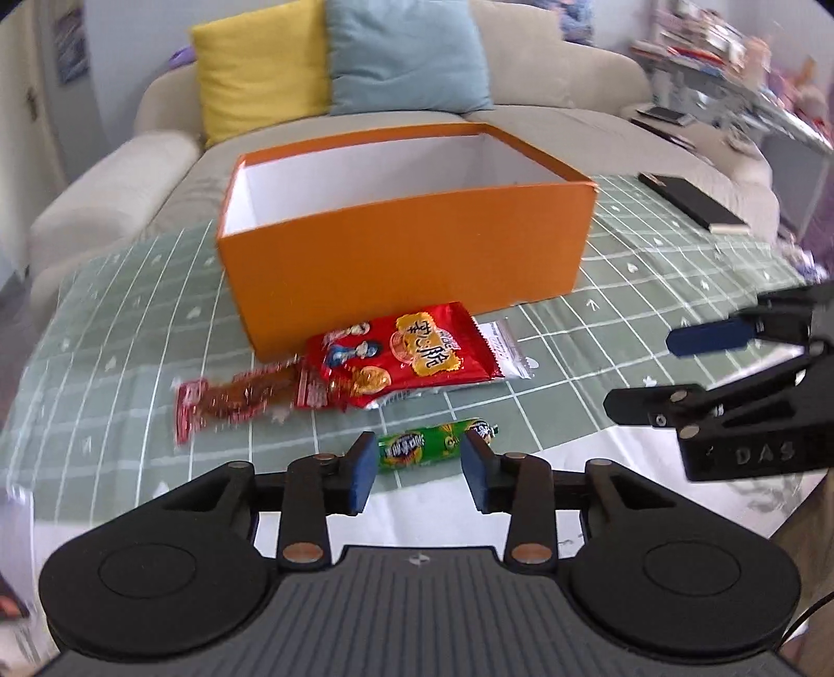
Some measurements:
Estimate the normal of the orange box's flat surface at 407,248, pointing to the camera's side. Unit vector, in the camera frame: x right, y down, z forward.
x=0.31, y=0.66, z=-0.69
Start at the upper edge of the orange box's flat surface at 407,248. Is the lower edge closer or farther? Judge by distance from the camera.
Farther
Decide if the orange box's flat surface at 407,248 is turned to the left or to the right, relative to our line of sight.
Right
